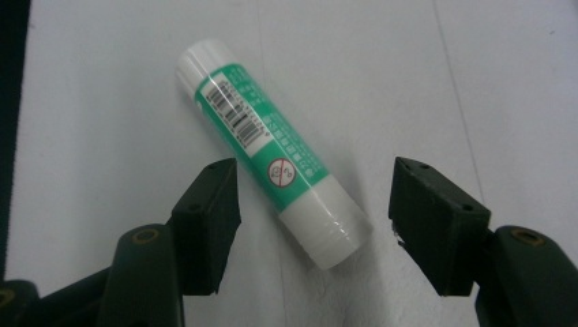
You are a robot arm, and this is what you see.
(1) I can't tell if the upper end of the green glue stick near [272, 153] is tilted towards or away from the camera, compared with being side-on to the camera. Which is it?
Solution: Away
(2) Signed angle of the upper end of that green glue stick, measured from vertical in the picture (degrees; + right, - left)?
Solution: -38
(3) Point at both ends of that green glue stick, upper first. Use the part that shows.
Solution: [190, 47] and [351, 253]
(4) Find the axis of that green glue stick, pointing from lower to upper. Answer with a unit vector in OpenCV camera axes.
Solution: [-0.61, -0.78, 0.12]
